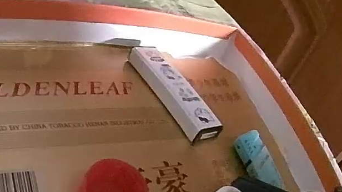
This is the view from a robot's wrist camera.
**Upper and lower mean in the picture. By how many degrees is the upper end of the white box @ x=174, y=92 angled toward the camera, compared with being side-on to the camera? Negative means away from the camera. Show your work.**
Ends: upper x=135, y=45; lower x=210, y=141
Axis, lower to upper (right, down, forward): x=-0.56, y=-0.68, z=0.47
Result: -29

